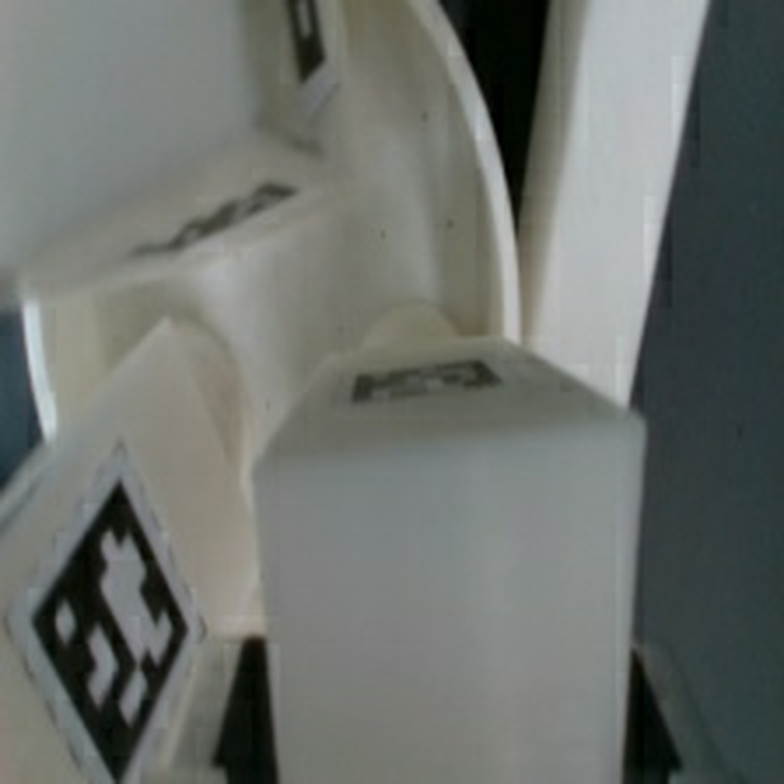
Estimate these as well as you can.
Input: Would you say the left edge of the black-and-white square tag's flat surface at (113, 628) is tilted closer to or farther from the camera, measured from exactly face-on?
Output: closer to the camera
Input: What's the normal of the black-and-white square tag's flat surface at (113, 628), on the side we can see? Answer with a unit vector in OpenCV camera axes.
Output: (0.81, -0.34, -0.47)
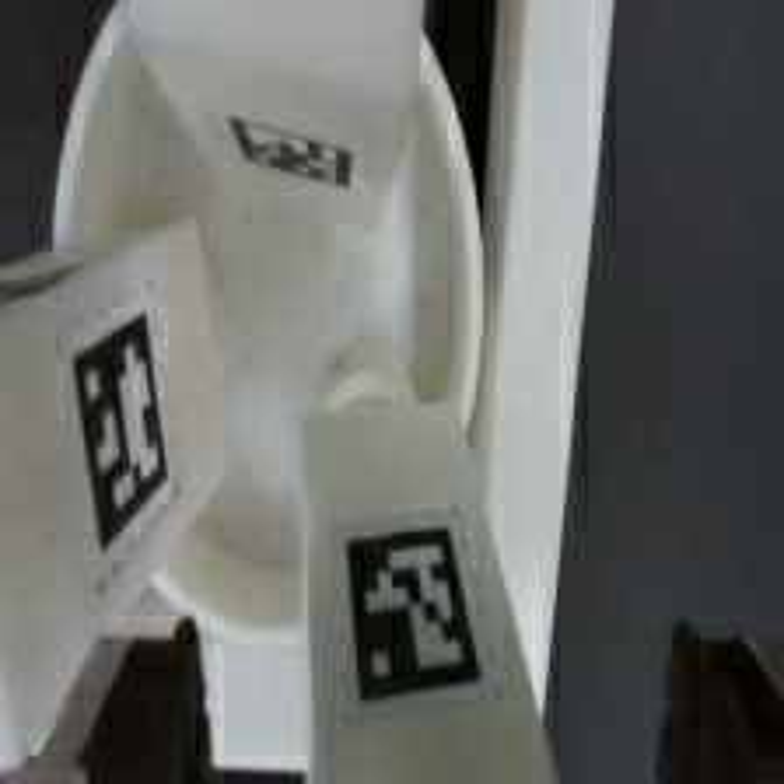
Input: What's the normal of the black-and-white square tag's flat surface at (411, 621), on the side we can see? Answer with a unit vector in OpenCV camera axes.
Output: (0.03, -0.81, -0.58)
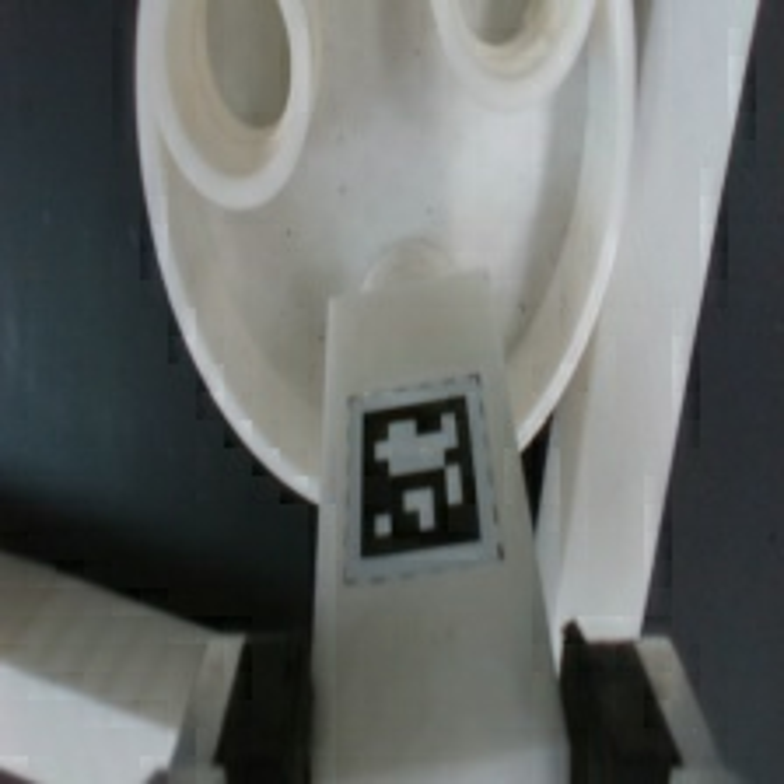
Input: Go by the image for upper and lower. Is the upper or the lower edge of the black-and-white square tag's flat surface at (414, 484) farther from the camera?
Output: the upper edge
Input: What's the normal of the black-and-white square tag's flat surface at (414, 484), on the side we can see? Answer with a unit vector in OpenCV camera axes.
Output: (-0.13, -0.68, -0.72)
